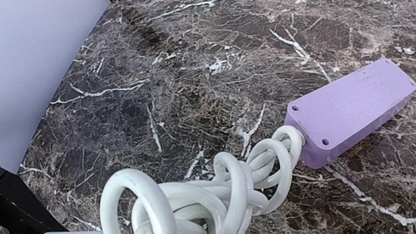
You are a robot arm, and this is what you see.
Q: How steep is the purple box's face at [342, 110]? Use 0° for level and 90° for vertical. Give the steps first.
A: Normal (right, down, forward): x=-0.08, y=-0.60, z=-0.79
Up: x=-0.38, y=-0.46, z=-0.80
Result: 19 deg
